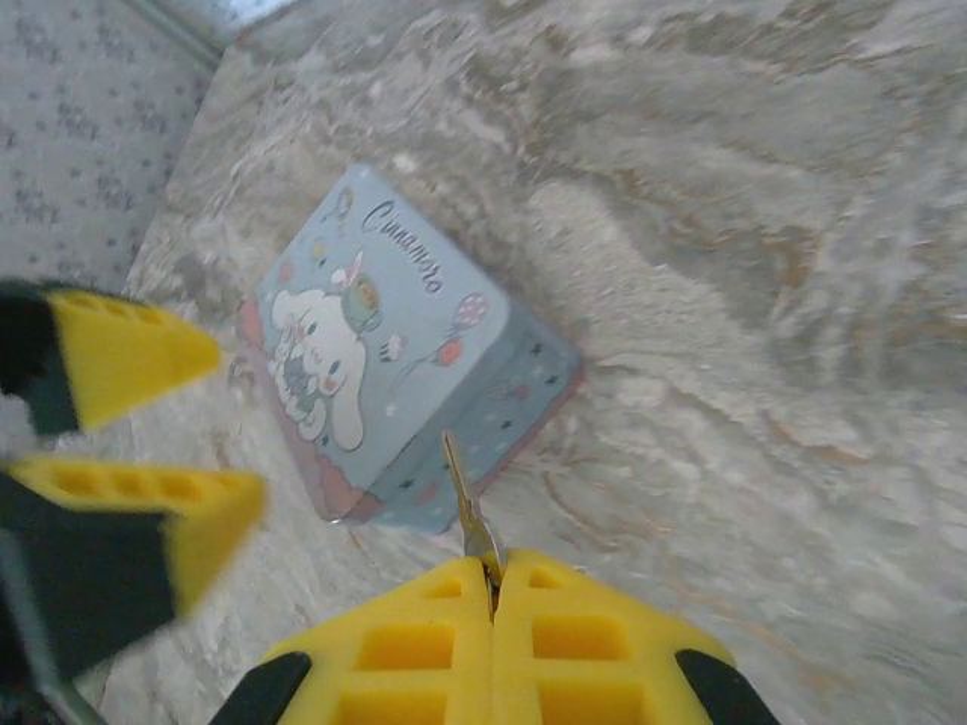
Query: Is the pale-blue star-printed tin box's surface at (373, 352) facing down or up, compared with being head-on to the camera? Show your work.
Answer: Normal (right, down, forward): (-0.57, -0.32, -0.76)
Result: up
